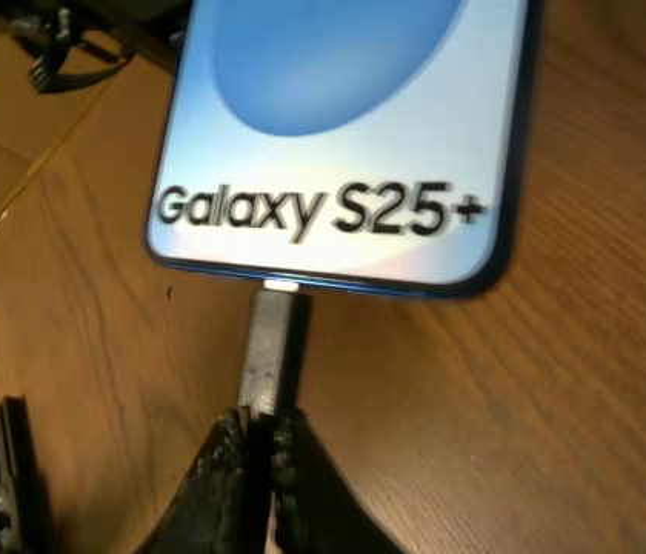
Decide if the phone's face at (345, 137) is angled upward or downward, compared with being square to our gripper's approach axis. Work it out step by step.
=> Normal (right, down, forward): (-0.35, -0.15, -0.92)
Fingers: (-0.13, -0.42, 0.90)
Result: Up.
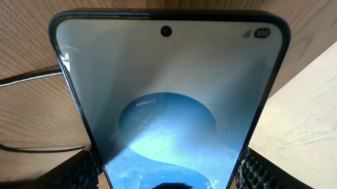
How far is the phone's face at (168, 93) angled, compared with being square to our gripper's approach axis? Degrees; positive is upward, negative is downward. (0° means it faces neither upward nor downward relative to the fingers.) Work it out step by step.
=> Normal (right, down, forward): (-0.06, 0.50, -0.86)
Fingers: (0.01, -0.44, 0.90)
Result: -4
